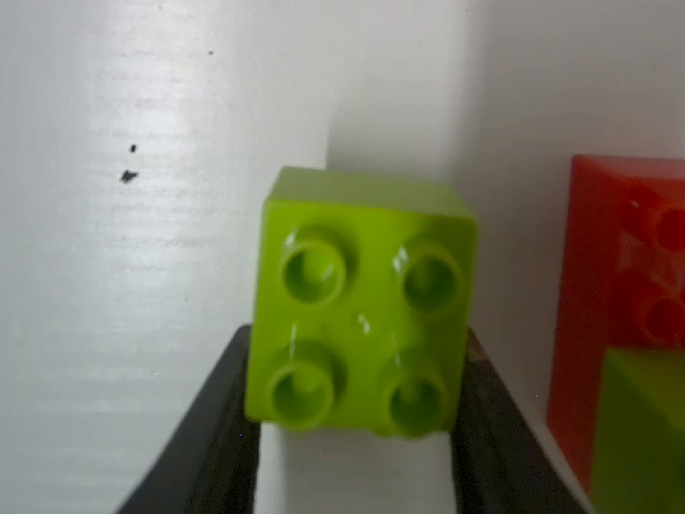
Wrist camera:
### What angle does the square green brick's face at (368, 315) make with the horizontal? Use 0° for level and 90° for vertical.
5°

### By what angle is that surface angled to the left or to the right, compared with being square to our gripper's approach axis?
3° right

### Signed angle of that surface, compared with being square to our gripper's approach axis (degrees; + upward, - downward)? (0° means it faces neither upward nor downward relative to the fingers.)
25

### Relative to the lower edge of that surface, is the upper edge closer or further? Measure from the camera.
closer

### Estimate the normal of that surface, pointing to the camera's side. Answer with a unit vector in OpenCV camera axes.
[0.01, 0.34, -0.94]

